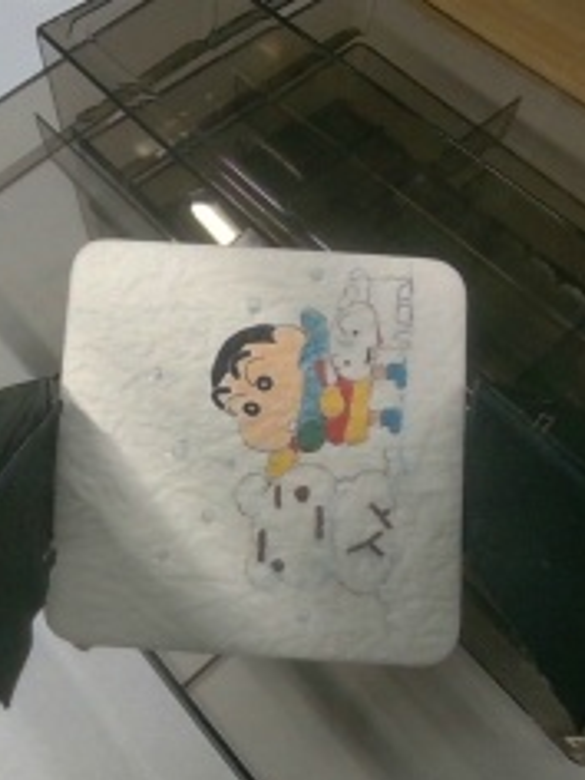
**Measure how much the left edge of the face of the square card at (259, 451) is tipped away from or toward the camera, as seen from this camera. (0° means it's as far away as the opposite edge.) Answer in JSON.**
{"direction": "toward", "degrees": 4}

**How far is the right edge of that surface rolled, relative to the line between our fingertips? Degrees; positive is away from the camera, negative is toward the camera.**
-2

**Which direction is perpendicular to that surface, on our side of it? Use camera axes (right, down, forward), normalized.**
(0.11, -0.14, -0.98)

